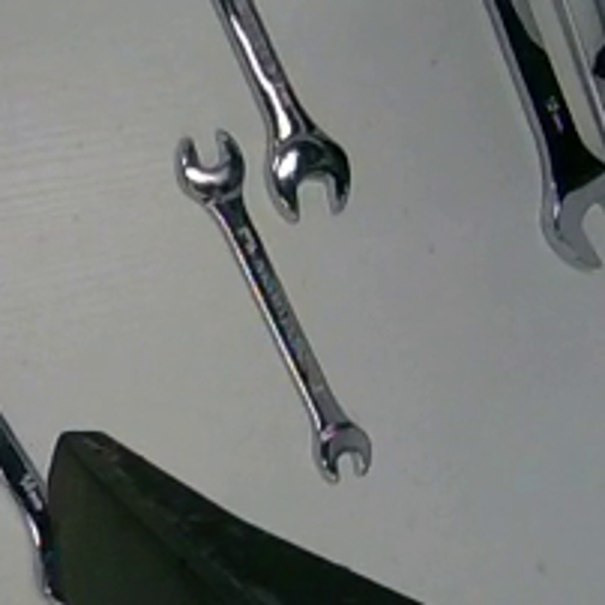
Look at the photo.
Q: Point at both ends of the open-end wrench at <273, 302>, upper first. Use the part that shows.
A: <192, 135> and <356, 476>
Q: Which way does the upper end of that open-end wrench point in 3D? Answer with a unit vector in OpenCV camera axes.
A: [-0.39, -0.88, -0.27]
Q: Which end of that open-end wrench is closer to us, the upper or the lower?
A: the upper end
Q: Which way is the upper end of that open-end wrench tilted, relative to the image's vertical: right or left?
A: left
